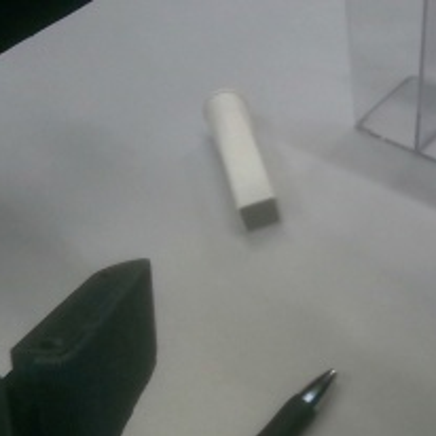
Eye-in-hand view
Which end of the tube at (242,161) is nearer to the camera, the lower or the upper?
the lower end

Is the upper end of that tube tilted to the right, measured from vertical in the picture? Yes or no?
no

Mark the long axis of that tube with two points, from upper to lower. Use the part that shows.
(219,91) and (263,227)

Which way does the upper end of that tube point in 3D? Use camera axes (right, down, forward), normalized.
[-0.18, -0.73, 0.66]

